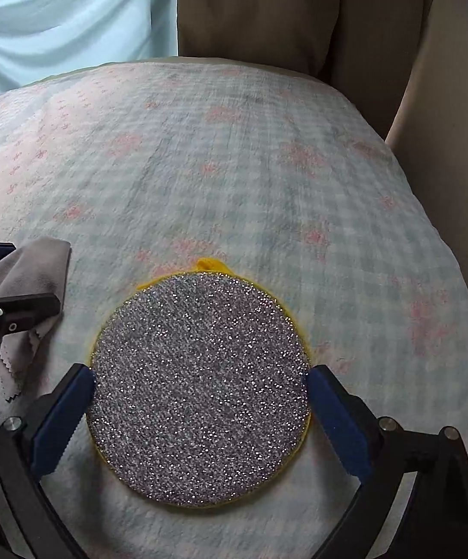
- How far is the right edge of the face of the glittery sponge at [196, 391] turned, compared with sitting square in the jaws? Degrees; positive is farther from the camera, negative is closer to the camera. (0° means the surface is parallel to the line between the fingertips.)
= -1
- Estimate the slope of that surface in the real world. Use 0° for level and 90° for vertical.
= 3 deg
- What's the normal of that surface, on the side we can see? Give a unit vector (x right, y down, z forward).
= [0.10, -0.46, -0.88]
